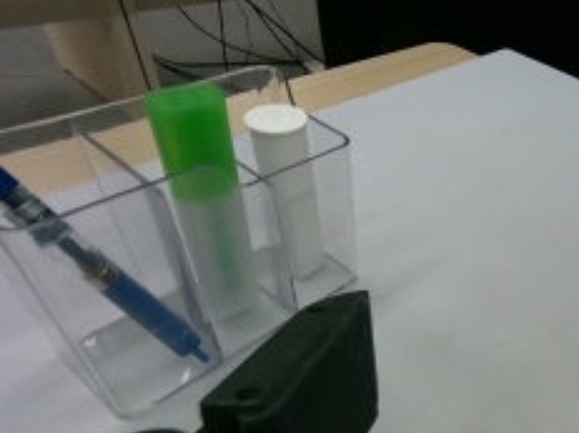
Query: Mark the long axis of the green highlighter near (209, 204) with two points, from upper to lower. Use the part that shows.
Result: (179, 82) and (236, 316)
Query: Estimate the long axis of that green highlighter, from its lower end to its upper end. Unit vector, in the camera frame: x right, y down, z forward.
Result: (-0.09, -0.84, -0.53)
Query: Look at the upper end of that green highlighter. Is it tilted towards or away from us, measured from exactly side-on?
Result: Towards
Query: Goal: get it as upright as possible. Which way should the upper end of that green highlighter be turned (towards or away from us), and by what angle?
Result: Turn it 3° towards us
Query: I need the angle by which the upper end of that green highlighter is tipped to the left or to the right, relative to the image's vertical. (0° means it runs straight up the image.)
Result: 14° left
